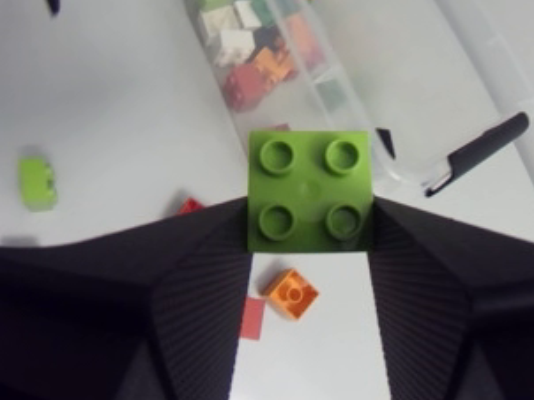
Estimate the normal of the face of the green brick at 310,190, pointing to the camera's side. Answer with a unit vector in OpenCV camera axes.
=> x=-0.12, y=0.01, z=-0.99
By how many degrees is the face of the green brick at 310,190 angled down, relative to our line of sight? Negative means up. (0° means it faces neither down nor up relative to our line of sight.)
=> -1
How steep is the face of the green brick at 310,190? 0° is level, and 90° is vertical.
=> 32 degrees
